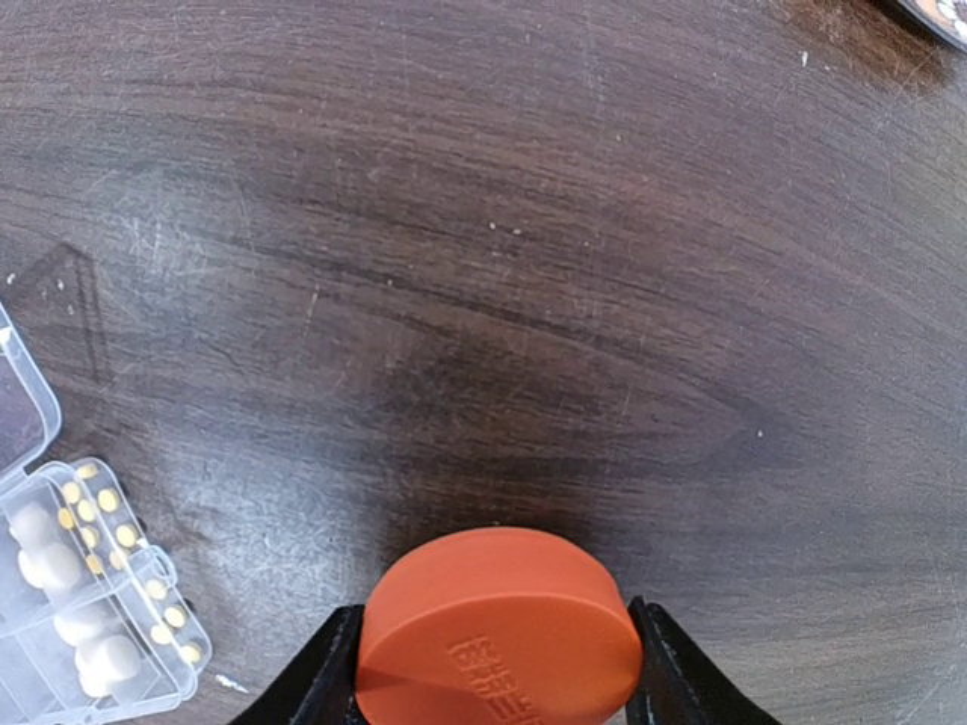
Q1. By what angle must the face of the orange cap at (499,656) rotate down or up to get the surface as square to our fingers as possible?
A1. Turn it 14° down

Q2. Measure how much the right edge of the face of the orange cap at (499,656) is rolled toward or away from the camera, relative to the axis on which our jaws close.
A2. 5° away

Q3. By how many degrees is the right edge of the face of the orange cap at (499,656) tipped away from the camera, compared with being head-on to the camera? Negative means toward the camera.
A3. 8

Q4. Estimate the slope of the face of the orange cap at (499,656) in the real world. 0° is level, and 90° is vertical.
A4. 7°

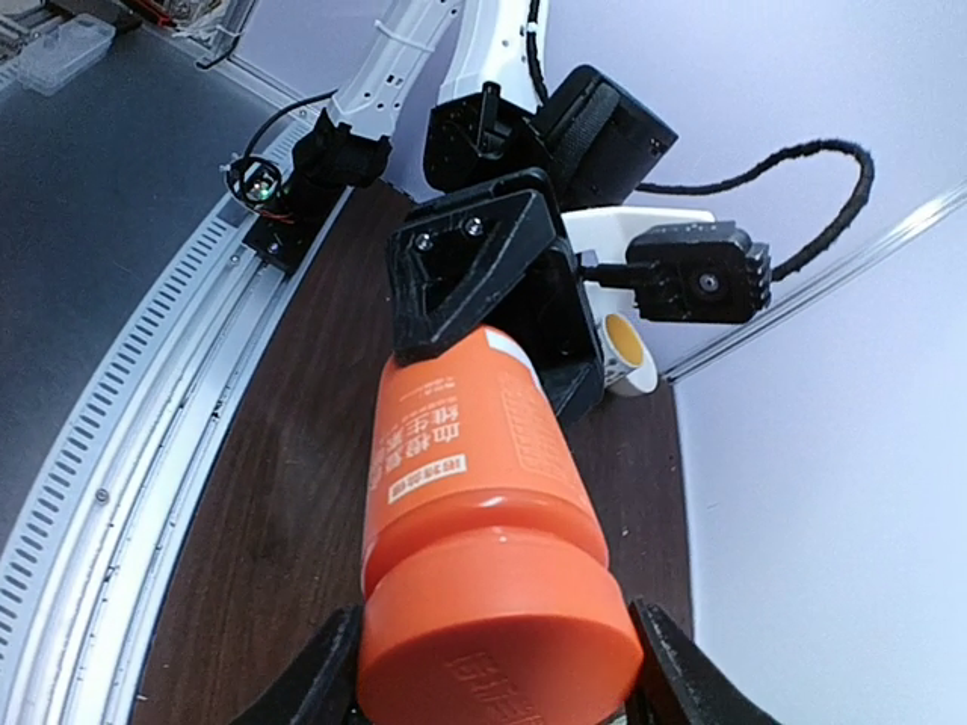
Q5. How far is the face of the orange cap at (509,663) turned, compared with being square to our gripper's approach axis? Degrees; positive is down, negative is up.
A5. -7

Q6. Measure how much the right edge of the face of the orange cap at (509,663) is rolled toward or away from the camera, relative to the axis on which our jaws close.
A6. 6° away

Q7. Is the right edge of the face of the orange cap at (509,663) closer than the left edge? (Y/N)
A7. N

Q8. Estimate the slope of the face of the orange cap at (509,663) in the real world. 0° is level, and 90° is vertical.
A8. 56°

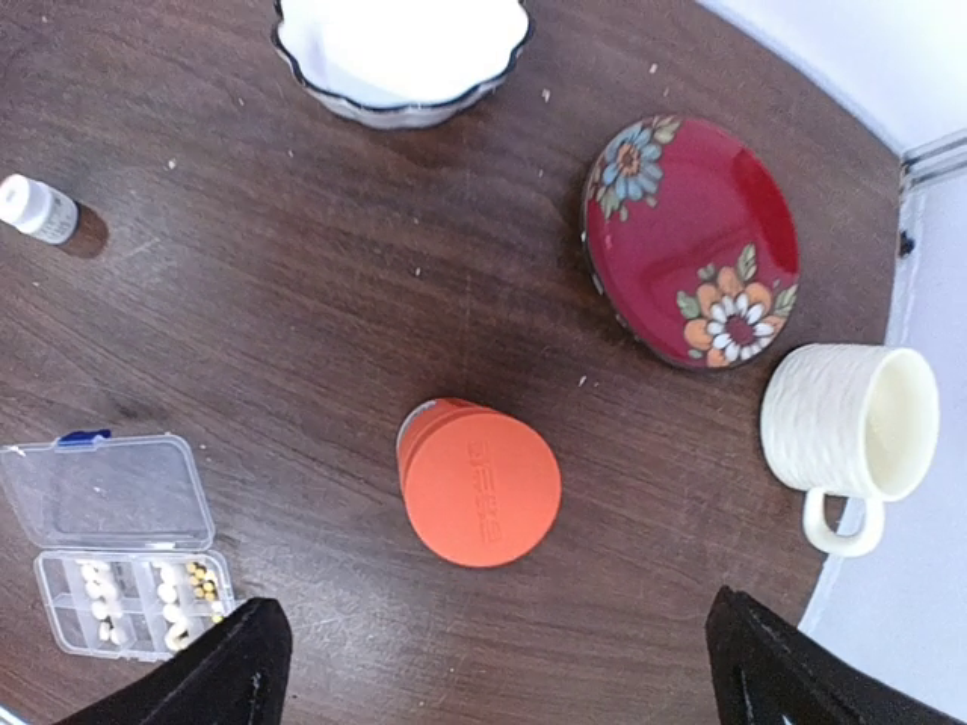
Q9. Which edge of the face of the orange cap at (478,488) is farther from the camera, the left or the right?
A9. Right

